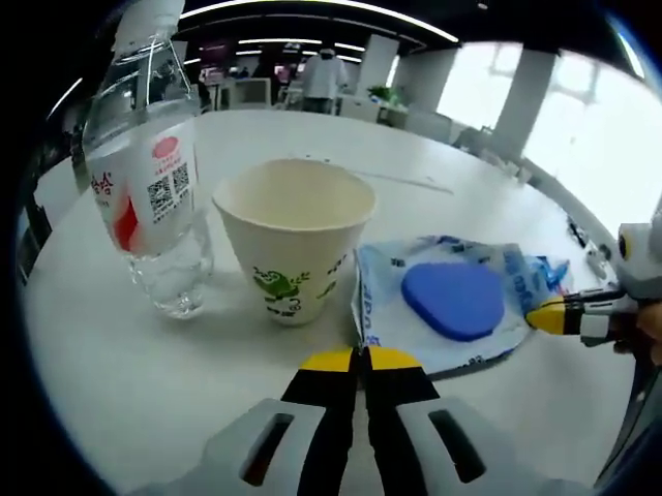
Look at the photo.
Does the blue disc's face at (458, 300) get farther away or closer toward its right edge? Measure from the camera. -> farther away
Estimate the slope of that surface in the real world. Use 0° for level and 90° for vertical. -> 2°
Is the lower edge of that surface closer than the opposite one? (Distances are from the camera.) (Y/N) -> Y
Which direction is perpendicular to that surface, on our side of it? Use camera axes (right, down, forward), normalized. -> (0.14, -0.71, -0.69)
